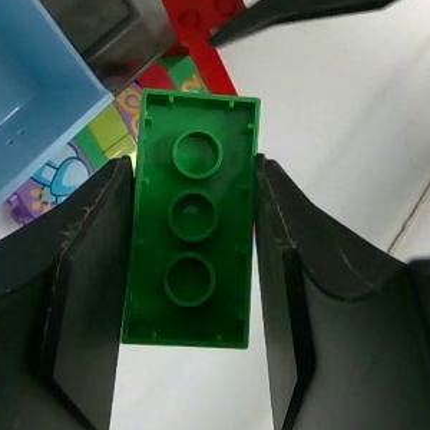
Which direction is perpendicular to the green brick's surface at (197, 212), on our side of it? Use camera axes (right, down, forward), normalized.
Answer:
x=0.11, y=-0.10, z=-0.99
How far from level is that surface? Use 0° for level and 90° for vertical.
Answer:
36 deg
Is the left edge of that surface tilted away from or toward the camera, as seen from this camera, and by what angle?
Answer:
toward the camera by 5 deg
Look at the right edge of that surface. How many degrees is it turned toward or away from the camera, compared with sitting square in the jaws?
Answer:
away from the camera by 7 deg
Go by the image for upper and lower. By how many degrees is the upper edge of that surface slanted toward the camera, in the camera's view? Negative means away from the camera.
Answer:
-6
